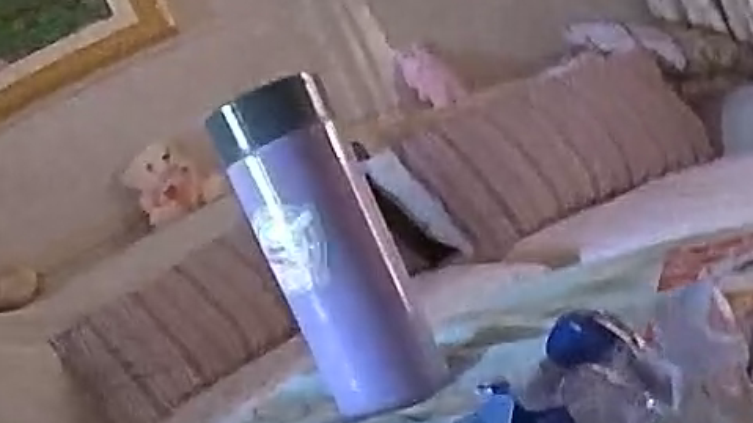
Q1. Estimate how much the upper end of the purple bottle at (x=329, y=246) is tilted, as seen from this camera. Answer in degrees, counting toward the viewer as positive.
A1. -1

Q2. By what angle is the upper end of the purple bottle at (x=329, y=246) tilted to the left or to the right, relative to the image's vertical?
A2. left by 24 deg

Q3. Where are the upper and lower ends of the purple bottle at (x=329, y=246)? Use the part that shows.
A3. (x=258, y=88) and (x=400, y=408)

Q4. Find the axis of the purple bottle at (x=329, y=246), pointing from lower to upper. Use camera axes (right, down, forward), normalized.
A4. [-0.39, -0.92, 0.03]

